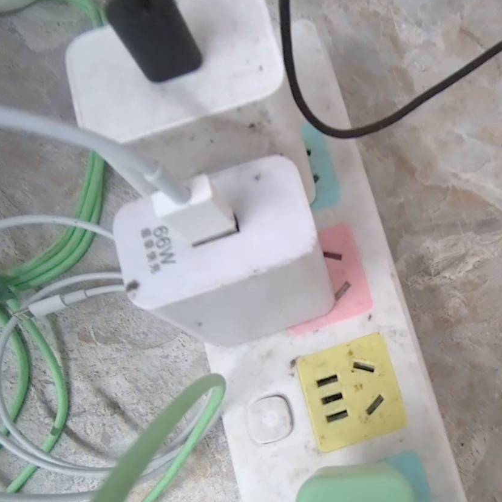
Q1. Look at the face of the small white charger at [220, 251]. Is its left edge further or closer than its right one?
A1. further

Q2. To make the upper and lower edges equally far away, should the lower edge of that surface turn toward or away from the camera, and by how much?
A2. turn it 24° away from the camera

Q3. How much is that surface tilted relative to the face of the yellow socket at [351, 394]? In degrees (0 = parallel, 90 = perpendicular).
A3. 2°

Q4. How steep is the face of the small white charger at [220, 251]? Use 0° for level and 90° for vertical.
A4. 2°

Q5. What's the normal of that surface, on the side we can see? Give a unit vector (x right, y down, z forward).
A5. [-0.30, -0.38, -0.88]

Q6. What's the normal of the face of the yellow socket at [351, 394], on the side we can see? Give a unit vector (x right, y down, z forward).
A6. [-0.32, -0.36, -0.88]

